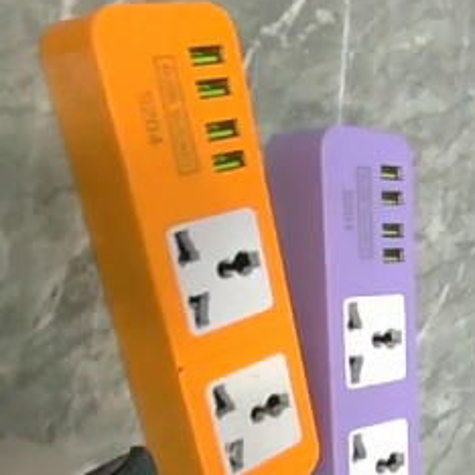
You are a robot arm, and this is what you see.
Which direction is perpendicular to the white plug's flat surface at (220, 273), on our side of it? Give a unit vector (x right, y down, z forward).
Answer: x=0.60, y=-0.02, z=-0.80
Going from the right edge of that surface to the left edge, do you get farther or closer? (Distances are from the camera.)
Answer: Closer.
